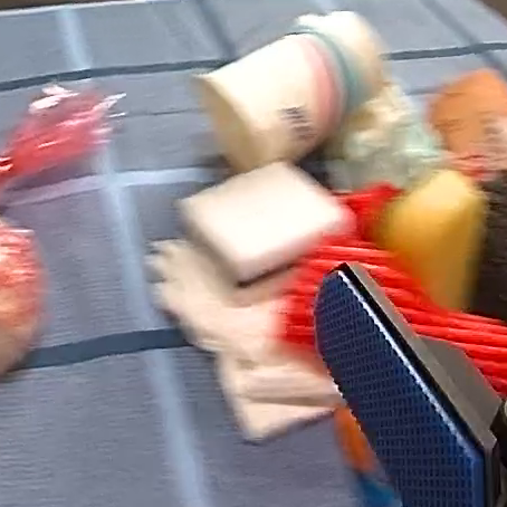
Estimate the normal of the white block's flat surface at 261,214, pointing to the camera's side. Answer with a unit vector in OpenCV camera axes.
[0.05, -0.71, -0.70]

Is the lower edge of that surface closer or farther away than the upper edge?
closer

